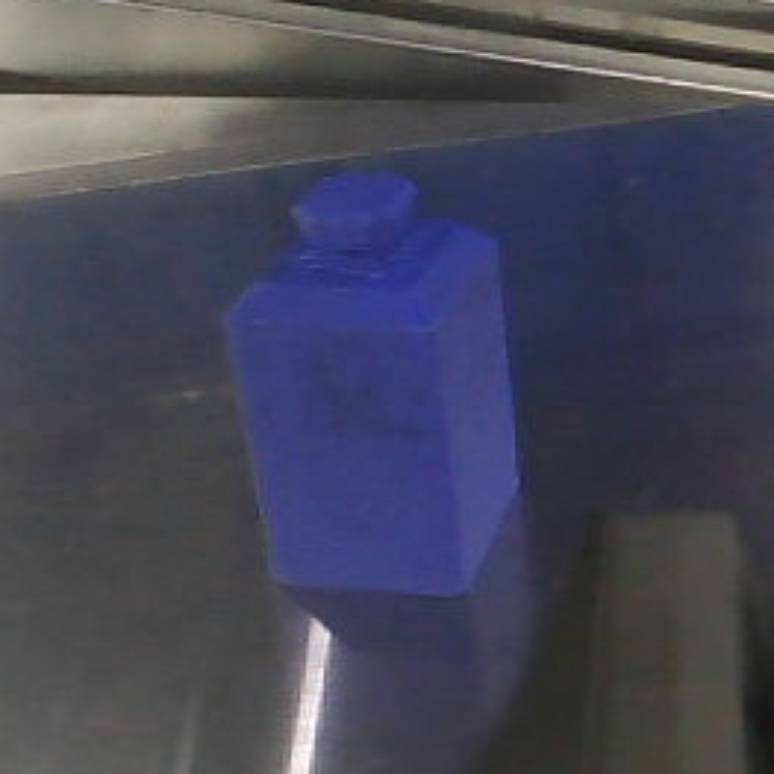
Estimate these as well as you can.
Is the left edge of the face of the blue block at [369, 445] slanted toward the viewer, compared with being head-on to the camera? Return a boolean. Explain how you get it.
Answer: Normal (right, down, forward): x=-0.33, y=0.53, z=-0.78
Result: False
